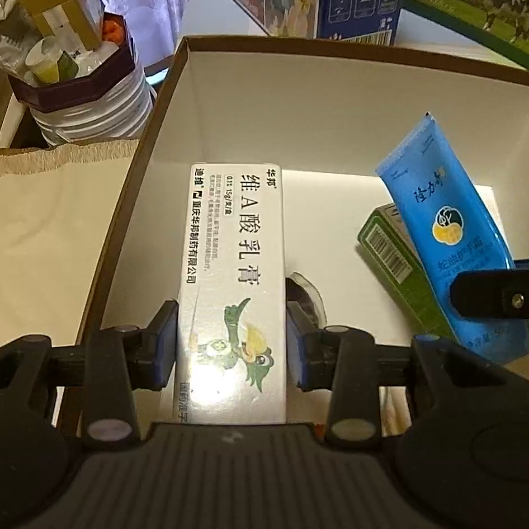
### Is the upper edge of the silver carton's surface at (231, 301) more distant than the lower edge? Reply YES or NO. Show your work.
Normal (right, down, forward): x=0.06, y=-0.36, z=-0.93
Result: YES

